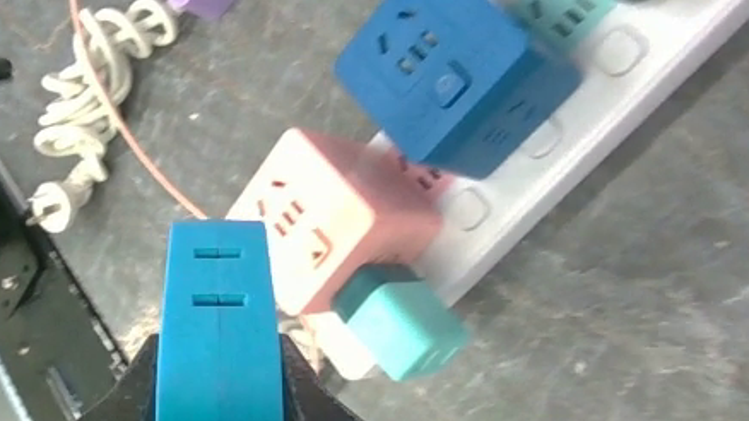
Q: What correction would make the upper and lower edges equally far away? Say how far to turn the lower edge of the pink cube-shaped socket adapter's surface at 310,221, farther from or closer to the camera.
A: Turn it farther from the camera by 3 degrees
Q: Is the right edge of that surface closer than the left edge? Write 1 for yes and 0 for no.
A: 1
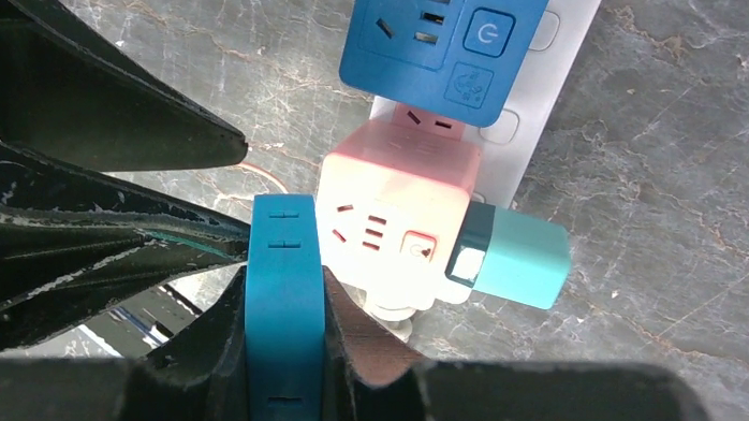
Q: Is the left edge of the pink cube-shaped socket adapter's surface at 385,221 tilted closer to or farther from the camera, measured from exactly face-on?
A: Farther from the camera
